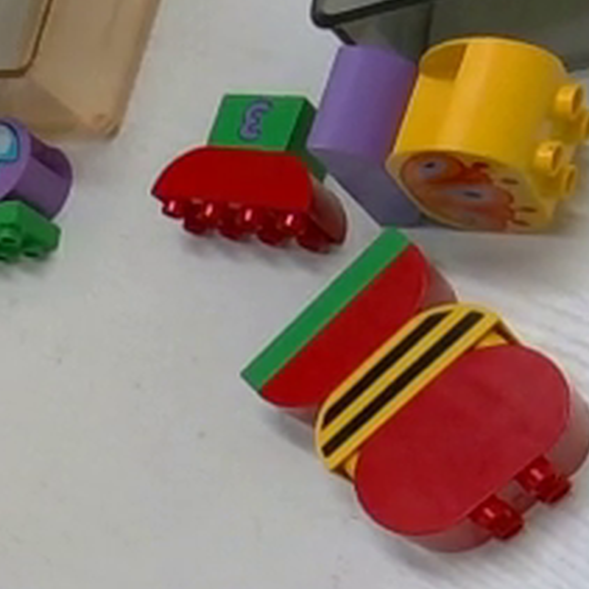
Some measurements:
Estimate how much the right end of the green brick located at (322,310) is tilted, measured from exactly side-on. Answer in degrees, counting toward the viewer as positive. 2
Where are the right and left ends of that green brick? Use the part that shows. (403,232) and (247,383)
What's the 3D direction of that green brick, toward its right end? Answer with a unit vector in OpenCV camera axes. (0.70, -0.71, -0.04)
